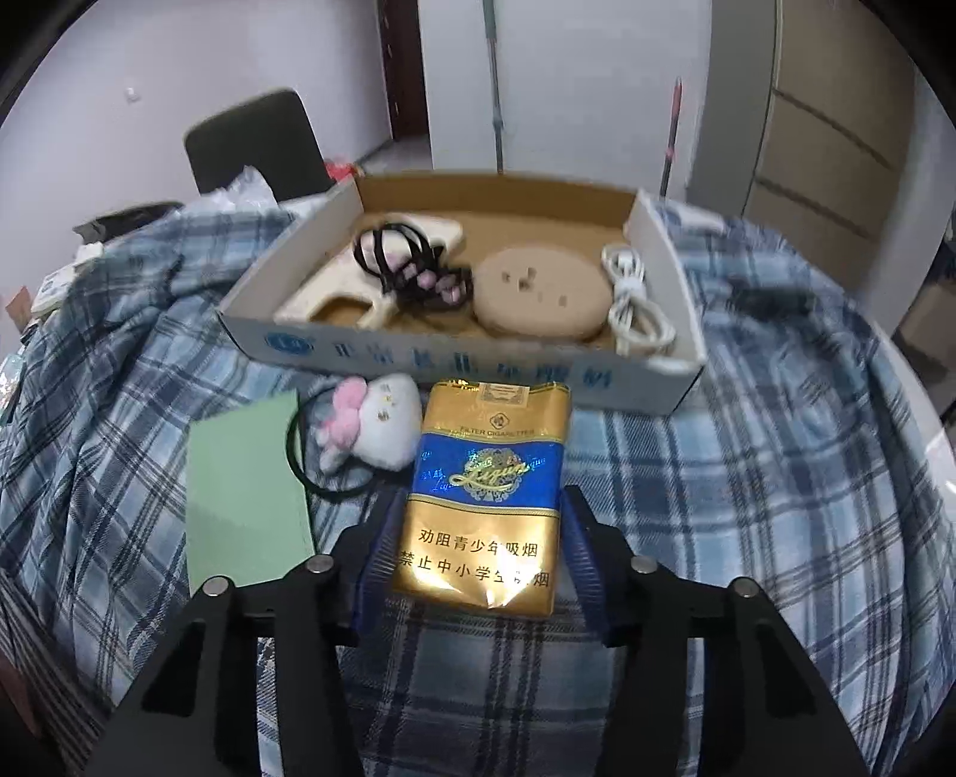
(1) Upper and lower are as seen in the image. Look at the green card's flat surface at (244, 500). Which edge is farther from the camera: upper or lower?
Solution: upper
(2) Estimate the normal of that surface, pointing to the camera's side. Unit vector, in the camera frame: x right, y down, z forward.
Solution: [-0.01, -0.55, -0.83]
